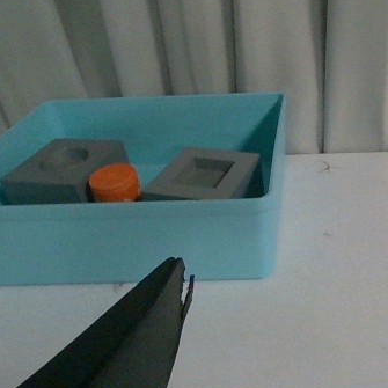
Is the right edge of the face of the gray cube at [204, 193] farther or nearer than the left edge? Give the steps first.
Normal (right, down, forward): (-0.15, -0.80, -0.58)
Result: Nearer.
